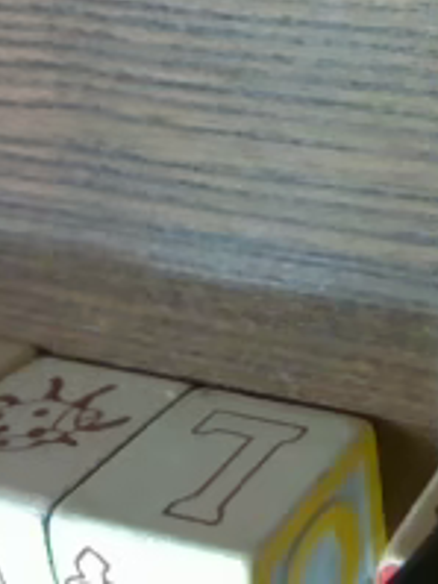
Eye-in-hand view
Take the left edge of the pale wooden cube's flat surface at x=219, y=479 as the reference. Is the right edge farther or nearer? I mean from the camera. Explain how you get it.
Normal (right, down, forward): [-0.15, -0.87, -0.46]
Result: nearer
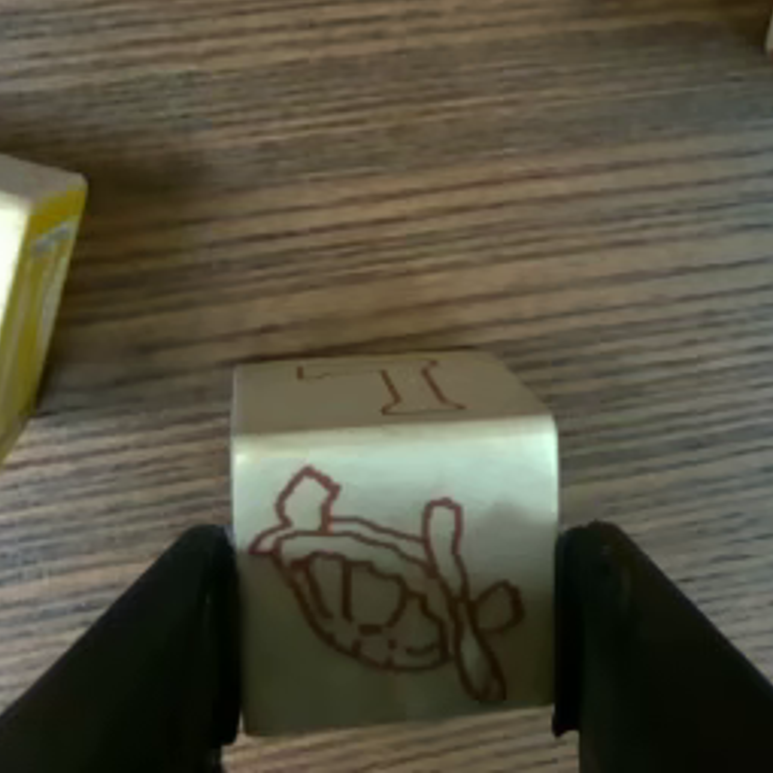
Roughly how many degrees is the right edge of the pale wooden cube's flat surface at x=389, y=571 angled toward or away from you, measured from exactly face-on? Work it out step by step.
Normal (right, down, forward): [0.10, 0.21, -0.97]
Result: away by 6°
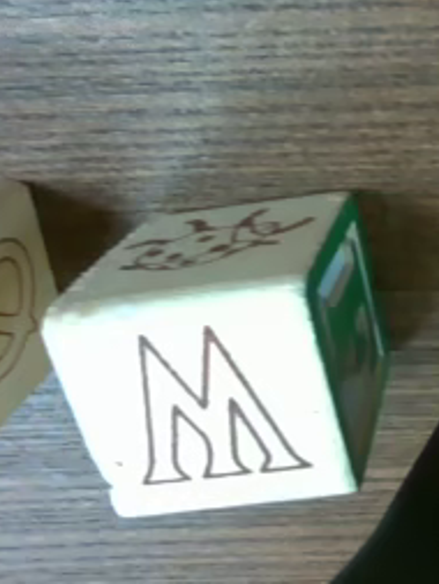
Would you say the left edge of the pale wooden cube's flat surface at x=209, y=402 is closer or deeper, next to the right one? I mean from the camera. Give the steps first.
Normal (right, down, forward): [-0.32, 0.46, -0.83]
Result: deeper
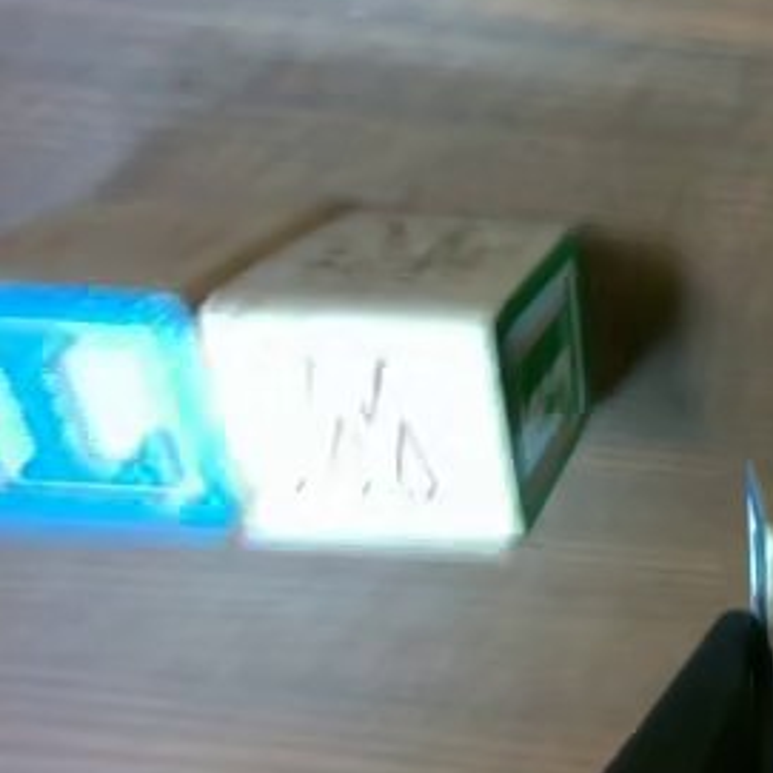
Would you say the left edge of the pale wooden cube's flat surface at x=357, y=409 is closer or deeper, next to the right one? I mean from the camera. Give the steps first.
Normal (right, down, forward): [-0.41, 0.48, -0.77]
Result: deeper
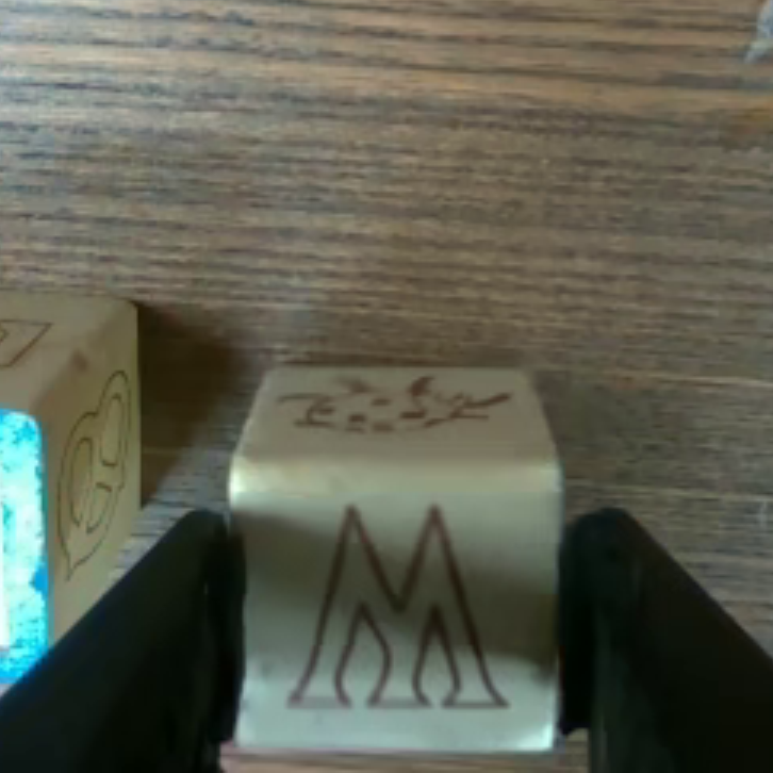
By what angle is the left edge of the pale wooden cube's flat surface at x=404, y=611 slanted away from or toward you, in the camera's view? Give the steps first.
Normal (right, down, forward): [-0.03, 0.26, -0.96]
Result: away by 1°
